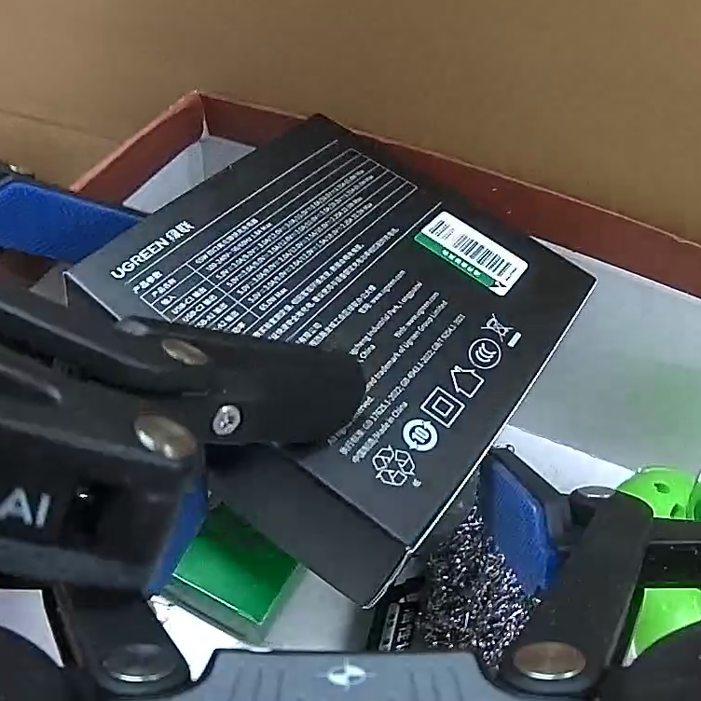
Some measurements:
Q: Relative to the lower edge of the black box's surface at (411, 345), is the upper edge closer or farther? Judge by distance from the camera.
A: Farther.
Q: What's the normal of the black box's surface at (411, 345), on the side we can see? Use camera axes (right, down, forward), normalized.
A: x=0.02, y=-0.66, z=-0.75
